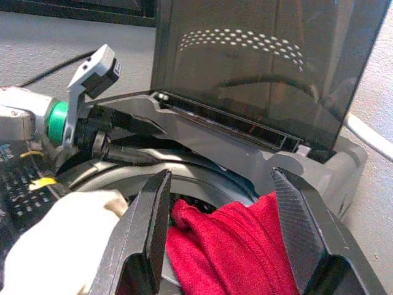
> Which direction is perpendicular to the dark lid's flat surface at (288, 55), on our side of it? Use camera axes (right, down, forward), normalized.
[-0.70, 0.21, -0.68]
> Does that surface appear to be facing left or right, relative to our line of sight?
left
